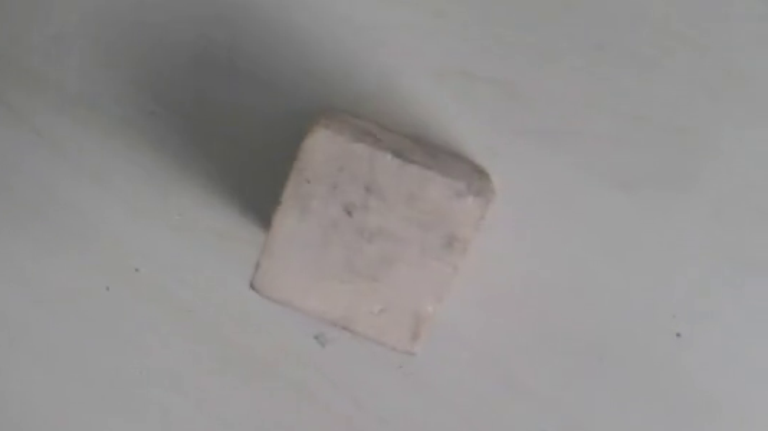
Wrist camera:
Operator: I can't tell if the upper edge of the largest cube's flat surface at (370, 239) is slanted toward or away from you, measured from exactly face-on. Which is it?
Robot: Toward.
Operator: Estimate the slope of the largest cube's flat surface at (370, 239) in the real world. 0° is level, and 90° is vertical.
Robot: 1 degree.
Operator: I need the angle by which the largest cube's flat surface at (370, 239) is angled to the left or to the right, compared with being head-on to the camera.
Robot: Left by 7 degrees.
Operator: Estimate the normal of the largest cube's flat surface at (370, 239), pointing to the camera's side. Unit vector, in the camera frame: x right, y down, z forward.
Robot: x=-0.11, y=0.17, z=-0.98
